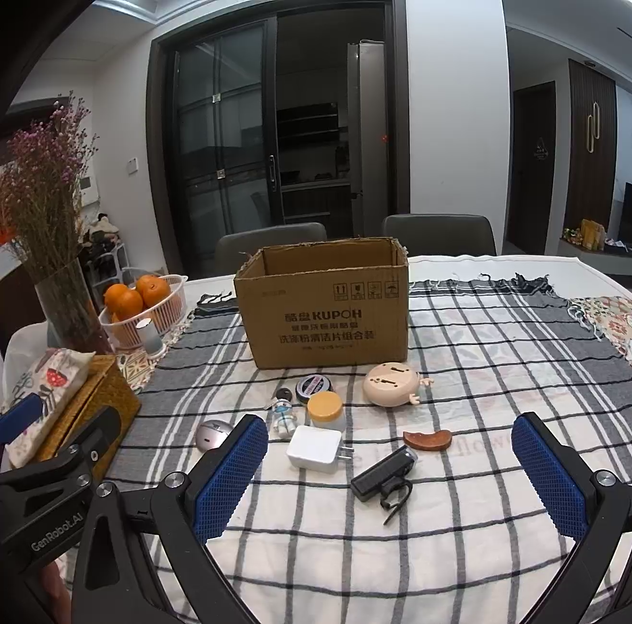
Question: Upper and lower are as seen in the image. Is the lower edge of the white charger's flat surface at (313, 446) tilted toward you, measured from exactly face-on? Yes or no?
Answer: yes

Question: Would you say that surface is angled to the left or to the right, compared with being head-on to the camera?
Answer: left

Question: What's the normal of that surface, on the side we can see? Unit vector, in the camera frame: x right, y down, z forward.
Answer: [-0.14, -0.86, -0.49]

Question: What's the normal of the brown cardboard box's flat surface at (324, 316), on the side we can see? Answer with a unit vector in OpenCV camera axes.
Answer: [-0.12, 0.50, -0.86]

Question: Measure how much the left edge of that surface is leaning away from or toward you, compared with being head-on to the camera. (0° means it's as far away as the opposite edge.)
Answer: away by 7 degrees

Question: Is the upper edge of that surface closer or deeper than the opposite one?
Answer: closer

